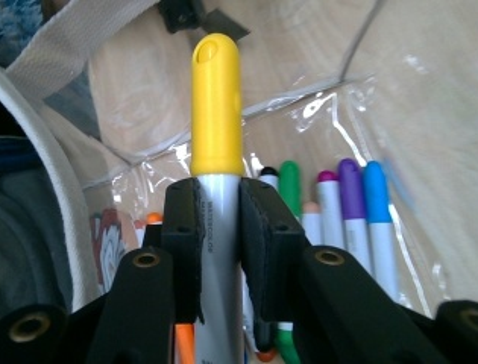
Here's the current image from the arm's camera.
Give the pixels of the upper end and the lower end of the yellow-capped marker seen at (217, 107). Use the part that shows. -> (216, 33) and (219, 175)
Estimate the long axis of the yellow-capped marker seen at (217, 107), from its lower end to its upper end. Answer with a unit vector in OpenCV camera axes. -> x=-0.03, y=-0.98, z=0.18
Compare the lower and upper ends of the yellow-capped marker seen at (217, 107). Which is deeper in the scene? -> The upper end.
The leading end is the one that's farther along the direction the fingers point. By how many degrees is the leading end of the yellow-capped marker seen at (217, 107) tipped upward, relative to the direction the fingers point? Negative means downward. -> 62
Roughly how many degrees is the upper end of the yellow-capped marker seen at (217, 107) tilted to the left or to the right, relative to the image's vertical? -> To the left by 1°.
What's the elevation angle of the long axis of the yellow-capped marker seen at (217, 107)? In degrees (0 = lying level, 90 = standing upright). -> 1°.
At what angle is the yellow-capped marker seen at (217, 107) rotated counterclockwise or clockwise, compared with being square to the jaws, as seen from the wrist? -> 0°.
